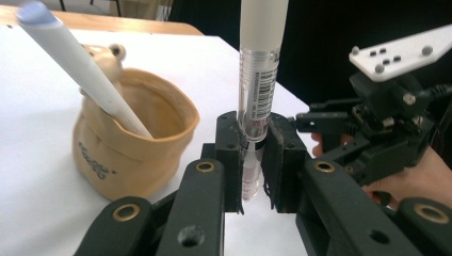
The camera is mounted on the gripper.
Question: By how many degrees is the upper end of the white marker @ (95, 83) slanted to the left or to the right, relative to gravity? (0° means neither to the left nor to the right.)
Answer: left by 34 degrees

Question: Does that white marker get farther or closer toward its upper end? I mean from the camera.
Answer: closer

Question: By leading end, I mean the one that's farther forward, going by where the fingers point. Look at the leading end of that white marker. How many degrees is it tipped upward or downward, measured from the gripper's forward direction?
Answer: down by 46 degrees

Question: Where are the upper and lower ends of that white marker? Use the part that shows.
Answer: (22, 5) and (148, 140)

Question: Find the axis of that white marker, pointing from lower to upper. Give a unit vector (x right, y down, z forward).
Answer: (-0.10, -0.47, -0.88)

